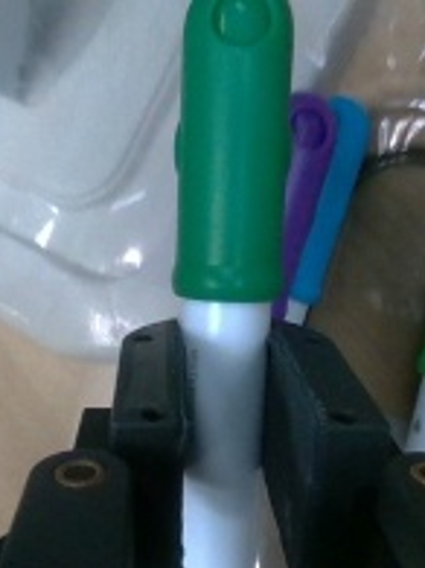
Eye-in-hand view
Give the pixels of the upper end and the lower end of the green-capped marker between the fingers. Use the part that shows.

(x=241, y=1) and (x=230, y=301)

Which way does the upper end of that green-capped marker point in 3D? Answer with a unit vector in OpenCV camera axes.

[0.03, -1.00, -0.04]

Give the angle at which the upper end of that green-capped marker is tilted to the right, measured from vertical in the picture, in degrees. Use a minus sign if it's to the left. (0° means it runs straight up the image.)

2

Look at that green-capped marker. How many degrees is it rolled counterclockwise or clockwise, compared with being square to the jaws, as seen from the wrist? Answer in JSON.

{"direction": "CW", "degrees": 1}

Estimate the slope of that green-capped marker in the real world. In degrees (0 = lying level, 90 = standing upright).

8 degrees

